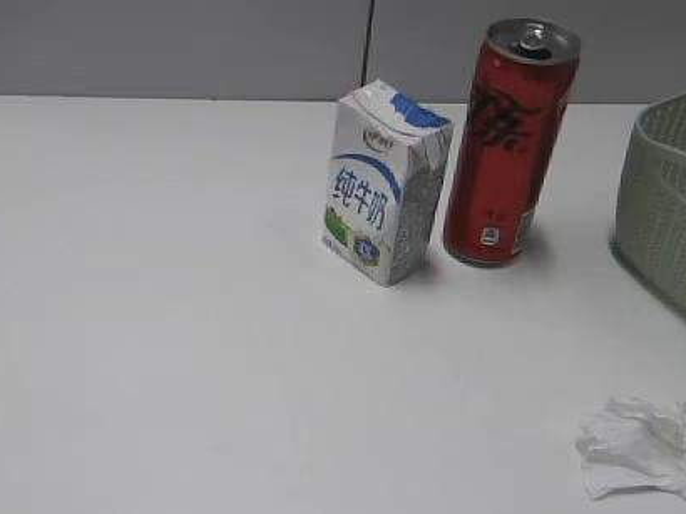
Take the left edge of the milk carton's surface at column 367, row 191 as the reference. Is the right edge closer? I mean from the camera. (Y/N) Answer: Y
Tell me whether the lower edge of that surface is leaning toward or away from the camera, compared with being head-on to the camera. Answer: away
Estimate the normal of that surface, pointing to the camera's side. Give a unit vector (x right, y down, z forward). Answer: (-0.73, 0.38, -0.57)
